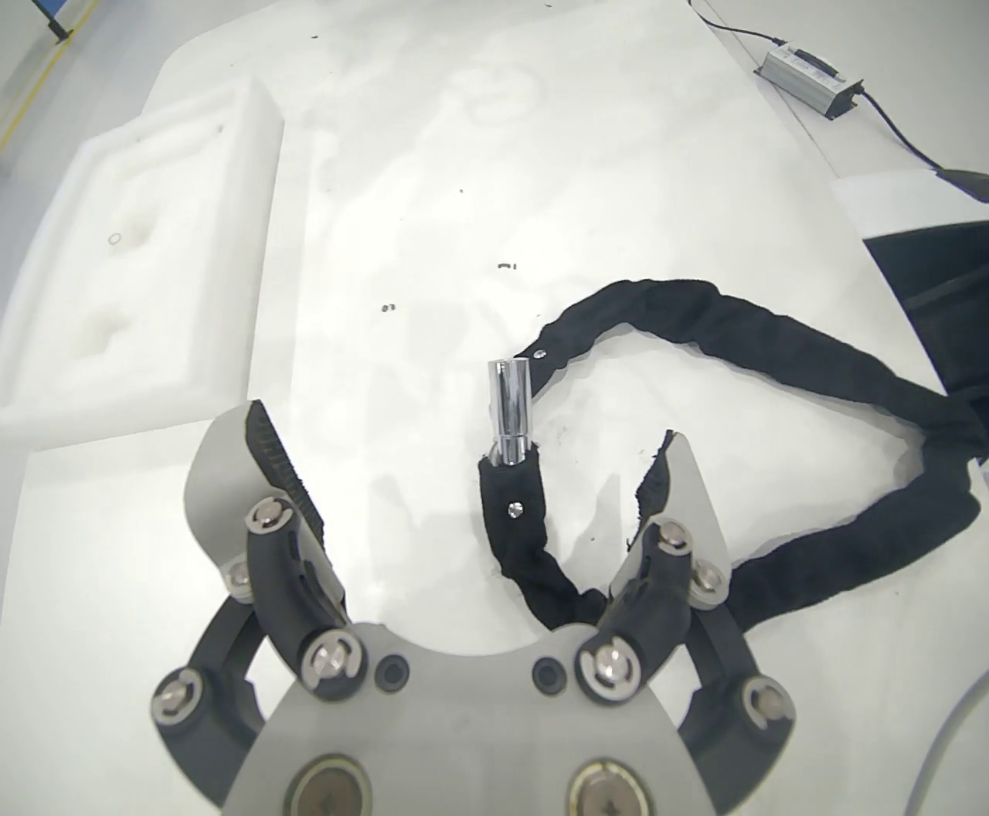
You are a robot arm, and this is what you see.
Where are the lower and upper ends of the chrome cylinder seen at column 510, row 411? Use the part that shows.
column 512, row 464 and column 508, row 358
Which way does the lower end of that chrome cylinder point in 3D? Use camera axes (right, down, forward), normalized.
[0.03, 1.00, 0.09]
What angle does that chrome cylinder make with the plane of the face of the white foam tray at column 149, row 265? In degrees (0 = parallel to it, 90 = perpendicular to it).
25 deg
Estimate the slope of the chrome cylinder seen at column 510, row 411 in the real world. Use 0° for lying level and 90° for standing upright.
25 deg
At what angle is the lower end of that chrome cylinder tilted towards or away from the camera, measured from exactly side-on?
Away by 6 deg
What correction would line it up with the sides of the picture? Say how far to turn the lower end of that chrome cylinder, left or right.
Turn it left by 2 deg
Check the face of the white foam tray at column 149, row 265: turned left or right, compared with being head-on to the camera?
Left
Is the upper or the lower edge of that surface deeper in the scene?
Upper
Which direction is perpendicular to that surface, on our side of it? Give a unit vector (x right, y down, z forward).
[-0.15, -0.34, -0.93]
